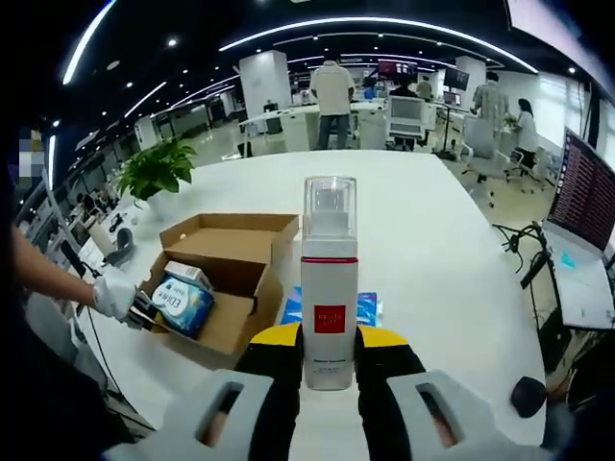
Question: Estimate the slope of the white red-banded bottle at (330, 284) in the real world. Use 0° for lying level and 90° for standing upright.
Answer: 45 degrees

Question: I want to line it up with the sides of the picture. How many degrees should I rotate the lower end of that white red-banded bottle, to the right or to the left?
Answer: turn it 1 degree to the right

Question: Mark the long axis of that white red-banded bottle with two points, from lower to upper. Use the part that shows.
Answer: (327, 390) and (331, 176)

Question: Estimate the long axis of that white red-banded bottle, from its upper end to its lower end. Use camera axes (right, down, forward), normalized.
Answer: [-0.02, 1.00, -0.08]

